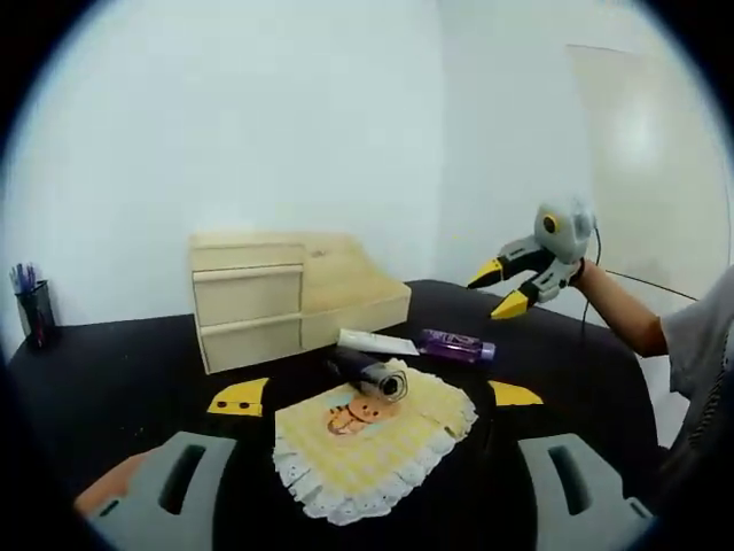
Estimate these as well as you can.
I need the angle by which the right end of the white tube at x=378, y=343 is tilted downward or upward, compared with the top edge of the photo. Down by 7 degrees
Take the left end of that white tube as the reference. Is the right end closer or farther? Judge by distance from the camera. Farther
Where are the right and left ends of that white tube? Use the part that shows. x=419, y=348 and x=338, y=337
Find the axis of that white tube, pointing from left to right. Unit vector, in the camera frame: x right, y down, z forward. (0.95, 0.20, 0.22)
